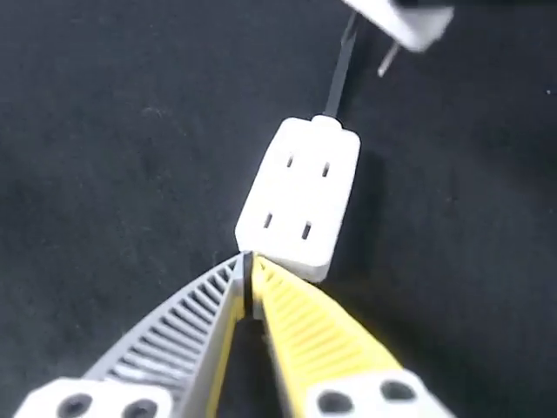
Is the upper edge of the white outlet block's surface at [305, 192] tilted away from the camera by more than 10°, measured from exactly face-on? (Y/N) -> Y
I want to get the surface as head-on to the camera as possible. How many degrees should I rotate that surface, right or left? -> 0°.
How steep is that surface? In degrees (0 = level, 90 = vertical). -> 4°.
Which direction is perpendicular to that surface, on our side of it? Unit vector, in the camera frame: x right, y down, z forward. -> (-0.06, -0.38, -0.92)
